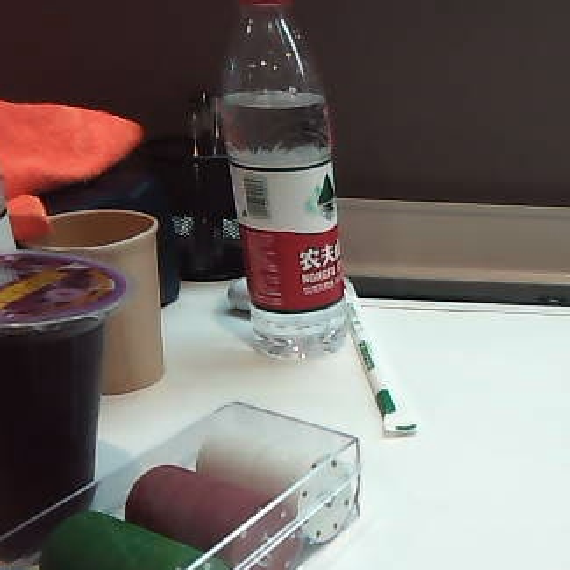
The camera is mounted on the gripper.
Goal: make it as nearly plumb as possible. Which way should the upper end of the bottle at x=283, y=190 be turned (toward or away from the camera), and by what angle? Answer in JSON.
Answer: {"turn": "toward", "degrees": 2}
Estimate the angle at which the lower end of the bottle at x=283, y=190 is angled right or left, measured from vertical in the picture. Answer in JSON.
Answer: {"direction": "right", "degrees": 6}
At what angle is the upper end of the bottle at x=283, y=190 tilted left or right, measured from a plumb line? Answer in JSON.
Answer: {"direction": "left", "degrees": 1}
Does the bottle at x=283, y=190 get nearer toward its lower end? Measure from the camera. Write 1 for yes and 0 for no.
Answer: 0
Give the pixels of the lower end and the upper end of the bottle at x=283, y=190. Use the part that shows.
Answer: x=302, y=357 and x=262, y=0
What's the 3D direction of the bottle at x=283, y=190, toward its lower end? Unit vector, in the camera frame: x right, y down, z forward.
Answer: (0.09, 0.95, 0.30)
